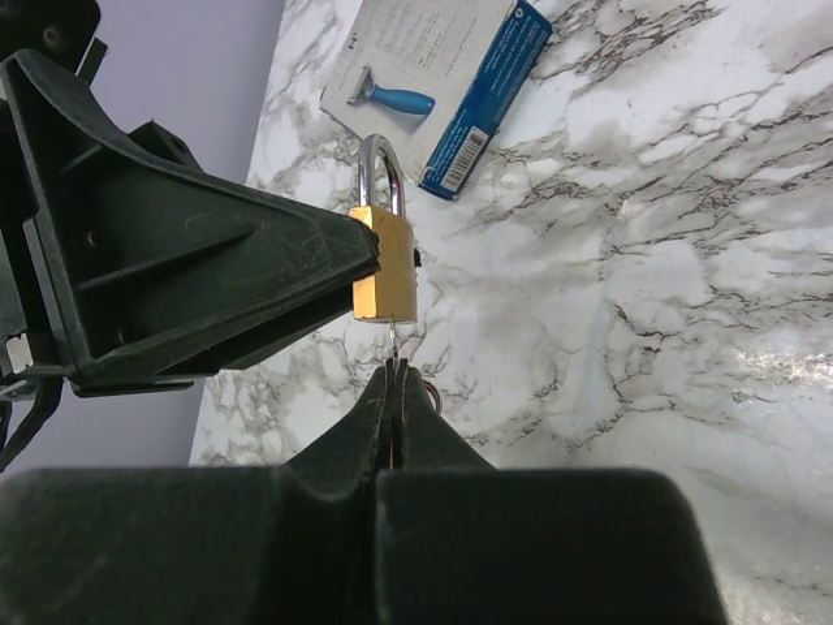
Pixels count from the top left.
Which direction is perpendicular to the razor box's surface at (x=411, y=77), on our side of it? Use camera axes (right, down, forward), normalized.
[-0.77, -0.19, -0.62]

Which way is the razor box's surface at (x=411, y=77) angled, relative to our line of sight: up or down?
up

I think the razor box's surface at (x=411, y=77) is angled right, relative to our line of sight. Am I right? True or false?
false

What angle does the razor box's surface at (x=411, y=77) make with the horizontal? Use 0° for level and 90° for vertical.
1°

